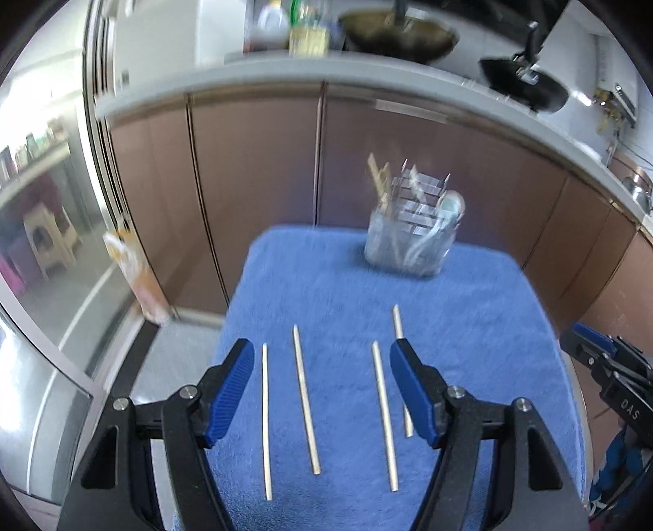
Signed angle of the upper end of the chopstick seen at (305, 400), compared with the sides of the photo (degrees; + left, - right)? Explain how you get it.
Ends: upper (294, 324); lower (317, 474)
Result: 9
